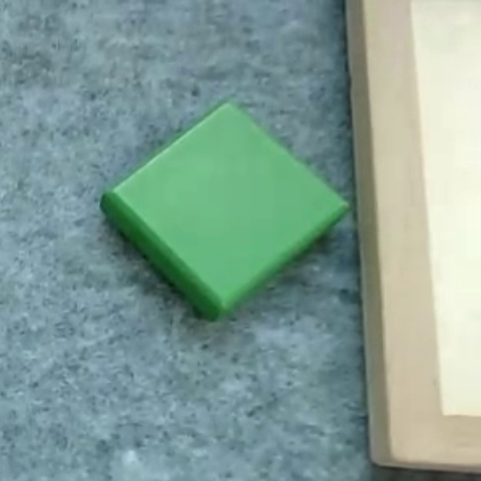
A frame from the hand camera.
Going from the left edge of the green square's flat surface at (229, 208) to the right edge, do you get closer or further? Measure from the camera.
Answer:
further
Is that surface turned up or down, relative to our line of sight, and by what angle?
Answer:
28 degrees up
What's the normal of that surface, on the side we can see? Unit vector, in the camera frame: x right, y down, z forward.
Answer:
(0.24, -0.42, -0.87)
